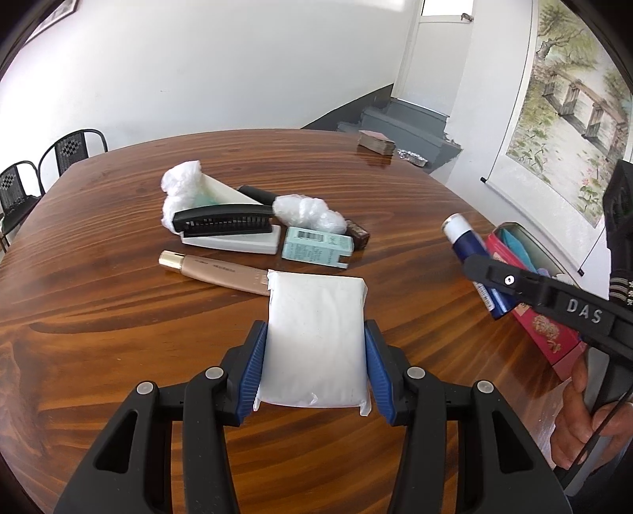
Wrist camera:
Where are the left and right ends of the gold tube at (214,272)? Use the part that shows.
(159,257) and (271,286)
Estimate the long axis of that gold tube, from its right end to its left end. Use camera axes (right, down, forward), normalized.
[-0.96, -0.24, -0.13]
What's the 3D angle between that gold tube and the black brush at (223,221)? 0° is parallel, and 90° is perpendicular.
19°.
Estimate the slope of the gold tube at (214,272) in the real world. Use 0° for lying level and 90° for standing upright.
6°.
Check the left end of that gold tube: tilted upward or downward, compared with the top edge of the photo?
Upward.
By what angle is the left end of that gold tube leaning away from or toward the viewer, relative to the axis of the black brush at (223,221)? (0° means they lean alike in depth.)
Away from the viewer by 7°.
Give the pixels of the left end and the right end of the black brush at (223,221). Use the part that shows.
(172,225) and (274,218)
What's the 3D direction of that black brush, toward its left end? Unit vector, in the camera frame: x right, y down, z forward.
[-0.96, 0.07, -0.27]
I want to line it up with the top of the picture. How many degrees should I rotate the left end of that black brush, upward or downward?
Turn it upward by 4°.
